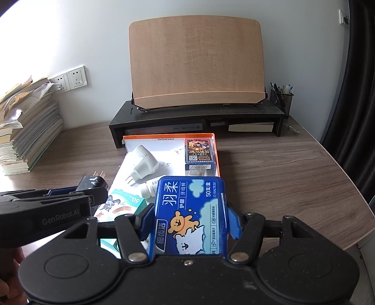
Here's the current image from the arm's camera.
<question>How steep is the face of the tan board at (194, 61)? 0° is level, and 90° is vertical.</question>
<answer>74°</answer>
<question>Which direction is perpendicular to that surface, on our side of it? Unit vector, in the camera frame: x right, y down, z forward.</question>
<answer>(0.03, 0.35, -0.94)</answer>
